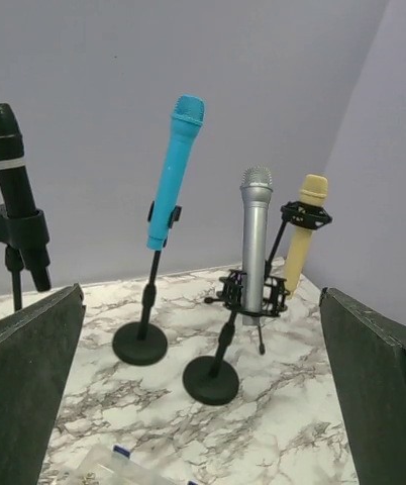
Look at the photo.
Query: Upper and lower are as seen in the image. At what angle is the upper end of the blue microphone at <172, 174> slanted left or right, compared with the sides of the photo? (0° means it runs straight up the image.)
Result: right by 15°
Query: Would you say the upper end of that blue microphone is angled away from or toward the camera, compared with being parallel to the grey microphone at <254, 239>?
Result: toward
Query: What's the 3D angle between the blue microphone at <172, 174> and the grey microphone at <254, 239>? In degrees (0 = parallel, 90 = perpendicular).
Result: 29°
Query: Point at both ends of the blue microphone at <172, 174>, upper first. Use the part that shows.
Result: <193, 96> and <152, 249>
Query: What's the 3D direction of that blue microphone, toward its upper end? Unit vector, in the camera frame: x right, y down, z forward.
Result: x=0.28, y=-0.92, z=-0.27
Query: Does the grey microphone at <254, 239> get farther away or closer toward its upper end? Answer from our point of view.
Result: farther away
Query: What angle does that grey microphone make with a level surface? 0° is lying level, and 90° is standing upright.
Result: 49°
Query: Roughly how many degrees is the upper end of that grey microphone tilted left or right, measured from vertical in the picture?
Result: right by 2°
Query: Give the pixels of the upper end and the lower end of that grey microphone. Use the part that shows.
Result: <257, 167> and <251, 311>
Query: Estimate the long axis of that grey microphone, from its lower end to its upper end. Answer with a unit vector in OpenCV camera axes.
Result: x=0.06, y=-0.98, z=0.17
